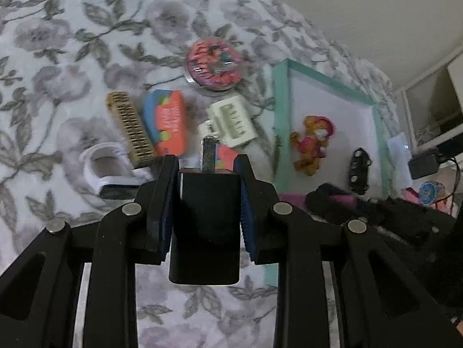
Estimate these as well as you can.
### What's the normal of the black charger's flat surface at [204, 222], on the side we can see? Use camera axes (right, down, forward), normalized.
x=0.09, y=-0.11, z=-0.99

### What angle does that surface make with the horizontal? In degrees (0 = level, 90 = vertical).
22 degrees

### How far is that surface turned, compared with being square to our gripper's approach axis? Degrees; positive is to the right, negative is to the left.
-2

